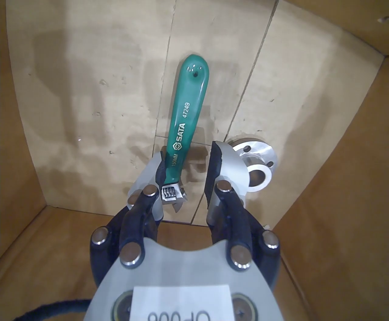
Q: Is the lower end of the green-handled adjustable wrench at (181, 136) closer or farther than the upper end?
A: farther
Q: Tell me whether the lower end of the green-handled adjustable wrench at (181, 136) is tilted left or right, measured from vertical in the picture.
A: left
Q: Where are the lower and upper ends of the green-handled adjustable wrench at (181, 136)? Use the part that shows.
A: (166, 210) and (197, 55)
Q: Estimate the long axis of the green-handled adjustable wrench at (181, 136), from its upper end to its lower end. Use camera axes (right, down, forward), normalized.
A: [-0.23, 0.83, 0.50]
